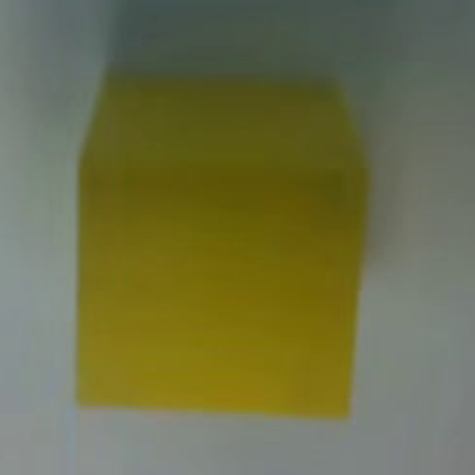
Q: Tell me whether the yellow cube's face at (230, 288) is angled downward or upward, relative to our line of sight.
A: down
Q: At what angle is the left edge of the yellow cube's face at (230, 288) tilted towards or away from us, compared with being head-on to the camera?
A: towards by 2°
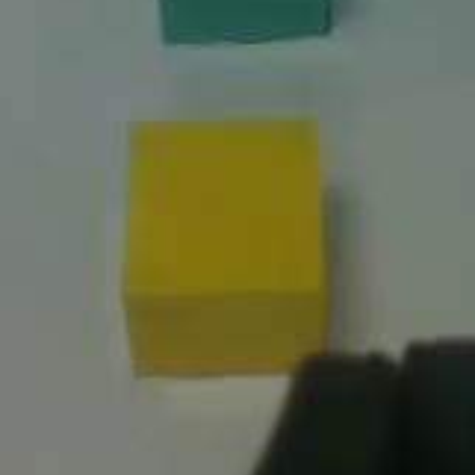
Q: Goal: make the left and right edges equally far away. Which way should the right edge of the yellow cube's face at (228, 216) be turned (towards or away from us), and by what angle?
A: 0°
